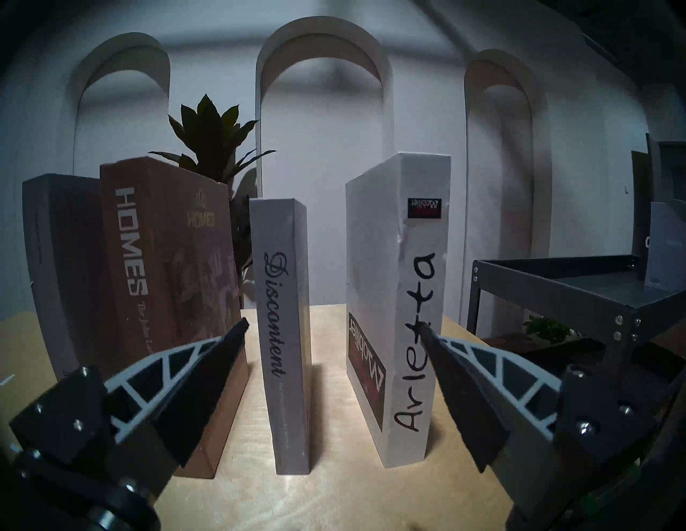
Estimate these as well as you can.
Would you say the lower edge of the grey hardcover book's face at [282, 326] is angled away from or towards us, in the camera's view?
Away
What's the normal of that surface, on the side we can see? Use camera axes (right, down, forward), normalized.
[0.08, 0.18, -0.98]
